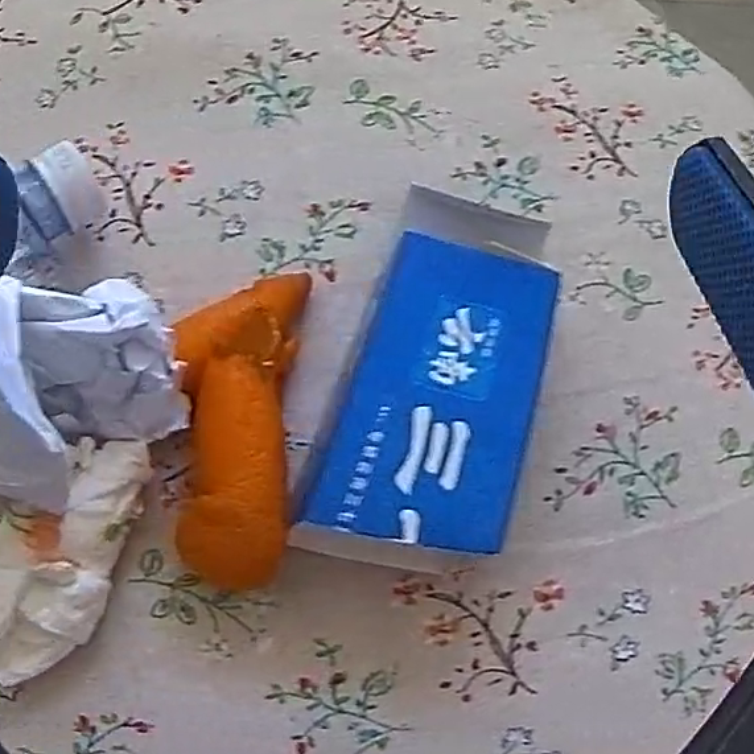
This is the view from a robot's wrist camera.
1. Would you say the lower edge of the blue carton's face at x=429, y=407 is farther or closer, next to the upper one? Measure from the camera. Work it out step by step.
Normal (right, down, forward): (0.08, -0.34, -0.93)
Result: closer
